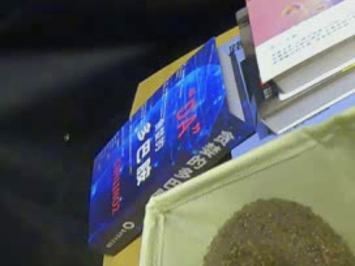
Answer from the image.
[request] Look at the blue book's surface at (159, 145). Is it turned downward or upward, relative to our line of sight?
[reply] Up.
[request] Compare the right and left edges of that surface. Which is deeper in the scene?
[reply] The left edge.
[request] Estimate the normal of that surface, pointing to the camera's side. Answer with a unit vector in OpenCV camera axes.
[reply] x=-0.79, y=-0.41, z=-0.45
